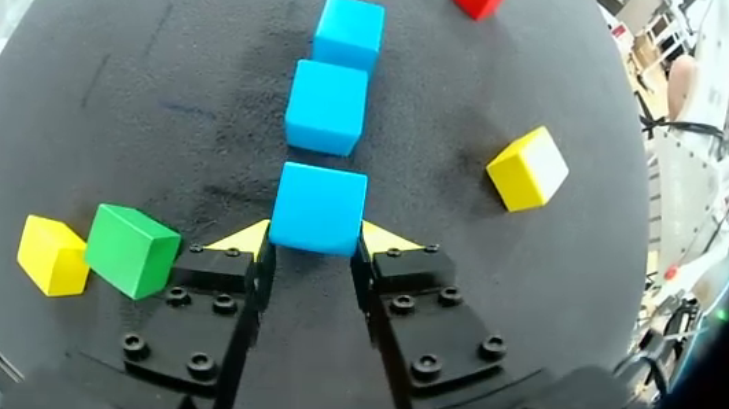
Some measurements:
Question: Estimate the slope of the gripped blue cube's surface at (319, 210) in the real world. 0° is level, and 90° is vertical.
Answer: 4 degrees

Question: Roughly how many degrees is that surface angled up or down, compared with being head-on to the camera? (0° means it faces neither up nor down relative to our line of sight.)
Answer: up by 1 degree

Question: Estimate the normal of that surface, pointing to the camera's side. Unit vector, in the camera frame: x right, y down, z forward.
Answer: (0.17, -0.04, -0.98)

